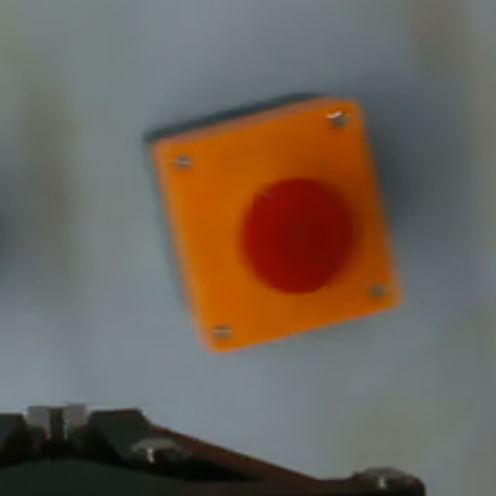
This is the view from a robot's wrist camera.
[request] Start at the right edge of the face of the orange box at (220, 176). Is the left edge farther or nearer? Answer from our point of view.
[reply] Nearer
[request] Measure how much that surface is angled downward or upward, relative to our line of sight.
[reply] Down by 5 deg
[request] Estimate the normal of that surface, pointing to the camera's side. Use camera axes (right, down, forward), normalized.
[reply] x=0.25, y=0.15, z=-0.96
